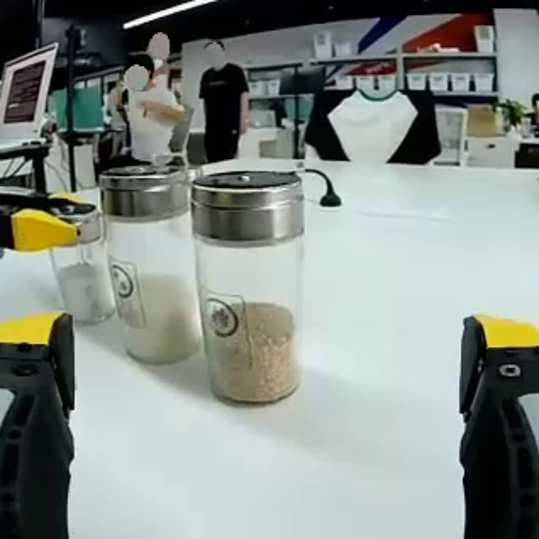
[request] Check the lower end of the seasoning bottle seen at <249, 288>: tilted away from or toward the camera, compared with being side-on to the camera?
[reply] away from the camera
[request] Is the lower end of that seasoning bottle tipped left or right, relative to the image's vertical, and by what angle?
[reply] right by 1 degree
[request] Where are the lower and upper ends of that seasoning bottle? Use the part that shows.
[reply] <253, 403> and <247, 172>
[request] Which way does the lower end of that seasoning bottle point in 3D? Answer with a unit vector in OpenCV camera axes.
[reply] [0.00, 0.91, 0.42]
